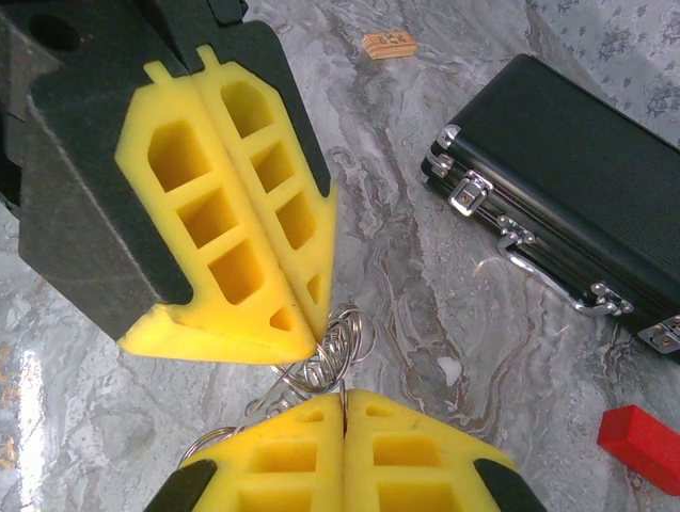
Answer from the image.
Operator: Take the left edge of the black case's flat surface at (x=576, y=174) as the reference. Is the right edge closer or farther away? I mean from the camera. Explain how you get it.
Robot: Normal (right, down, forward): (0.23, -0.50, -0.83)
Result: Farther away.
